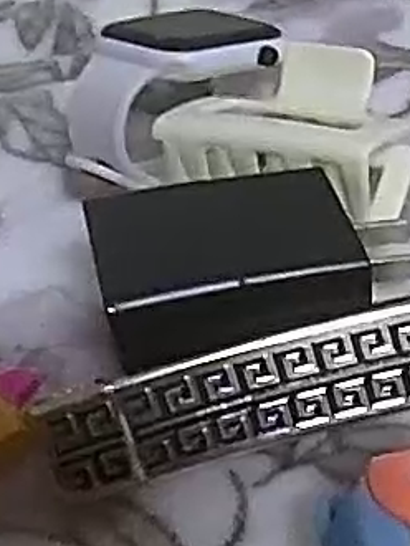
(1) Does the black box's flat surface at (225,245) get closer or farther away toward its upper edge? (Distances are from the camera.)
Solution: farther away
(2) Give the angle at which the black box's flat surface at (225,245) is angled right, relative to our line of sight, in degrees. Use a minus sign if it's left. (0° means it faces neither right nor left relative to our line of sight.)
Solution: -6
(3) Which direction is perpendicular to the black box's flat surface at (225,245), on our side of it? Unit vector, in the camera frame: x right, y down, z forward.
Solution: x=-0.08, y=-0.77, z=-0.63
